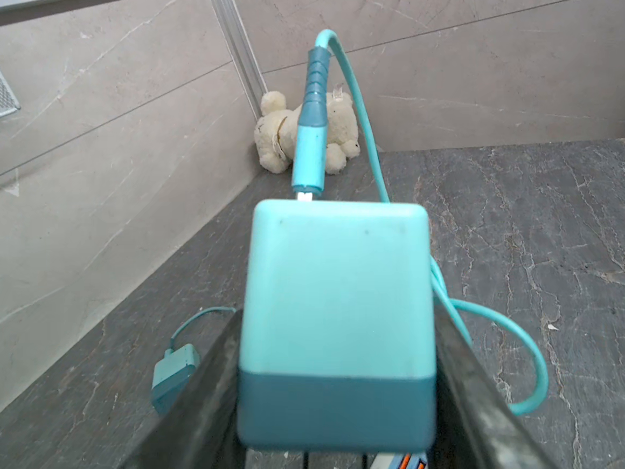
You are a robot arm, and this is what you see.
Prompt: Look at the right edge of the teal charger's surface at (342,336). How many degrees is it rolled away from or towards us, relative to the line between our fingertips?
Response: 2 degrees towards us.

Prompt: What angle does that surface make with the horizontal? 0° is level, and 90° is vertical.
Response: 56 degrees.

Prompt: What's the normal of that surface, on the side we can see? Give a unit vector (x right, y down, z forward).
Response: (-0.10, 0.01, -1.00)

